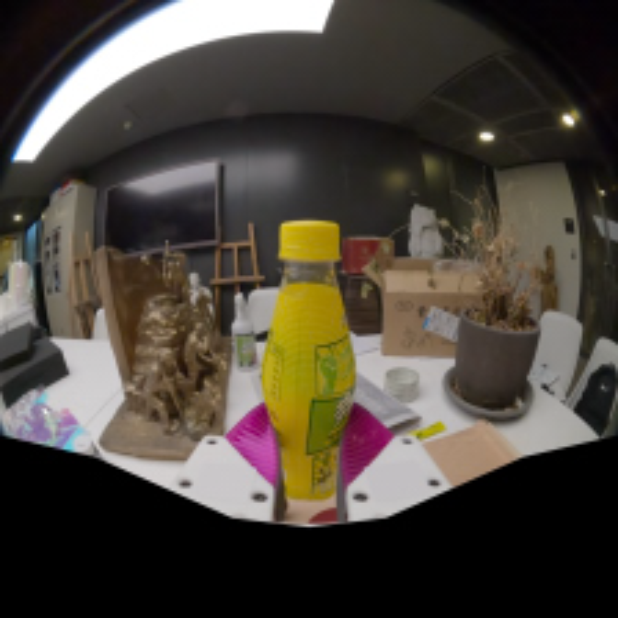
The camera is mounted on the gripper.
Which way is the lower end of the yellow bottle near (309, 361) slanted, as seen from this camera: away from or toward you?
away
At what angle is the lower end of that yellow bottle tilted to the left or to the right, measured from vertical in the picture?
0°
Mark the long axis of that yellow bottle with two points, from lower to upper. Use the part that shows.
(308, 498) and (310, 221)
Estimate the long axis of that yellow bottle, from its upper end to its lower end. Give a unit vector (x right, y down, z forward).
x=-0.01, y=0.99, z=0.14
